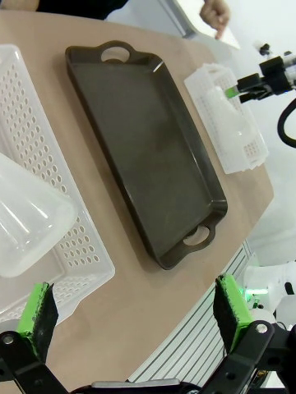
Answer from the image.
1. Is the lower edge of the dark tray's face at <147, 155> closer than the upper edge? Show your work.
Normal (right, down, forward): [0.72, -0.26, -0.65]
Result: Yes
